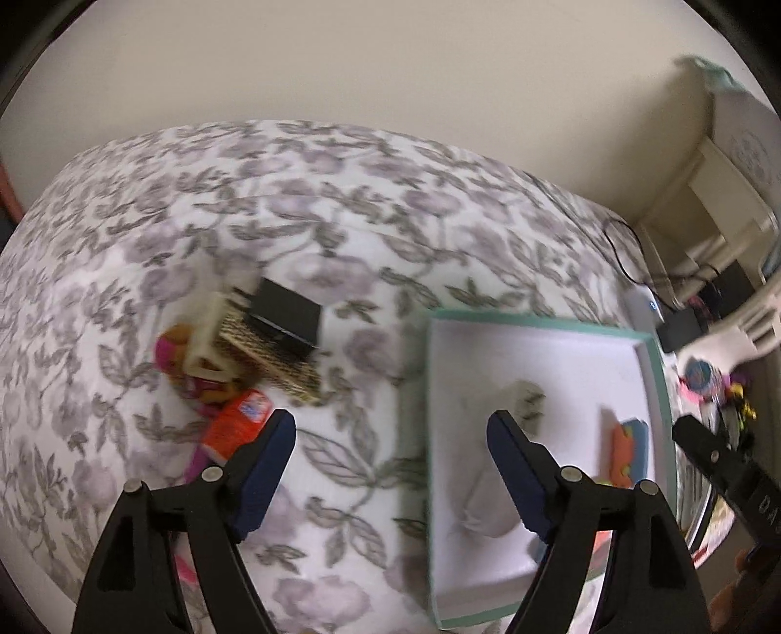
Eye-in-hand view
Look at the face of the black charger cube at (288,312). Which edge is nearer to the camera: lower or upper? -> the lower edge
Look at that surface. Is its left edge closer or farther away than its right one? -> closer
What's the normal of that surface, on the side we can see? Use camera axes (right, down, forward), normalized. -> [0.65, -0.56, -0.52]
